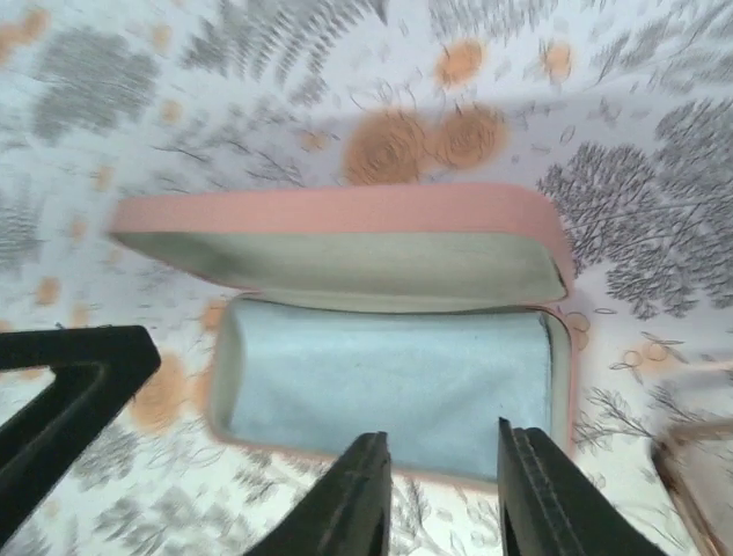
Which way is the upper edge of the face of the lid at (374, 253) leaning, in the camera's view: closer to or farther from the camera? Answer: closer
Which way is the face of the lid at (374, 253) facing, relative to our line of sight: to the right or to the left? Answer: left
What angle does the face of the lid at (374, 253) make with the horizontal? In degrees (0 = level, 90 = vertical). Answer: 84 degrees
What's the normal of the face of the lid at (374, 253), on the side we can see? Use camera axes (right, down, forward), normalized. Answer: x=-0.16, y=0.96, z=-0.24
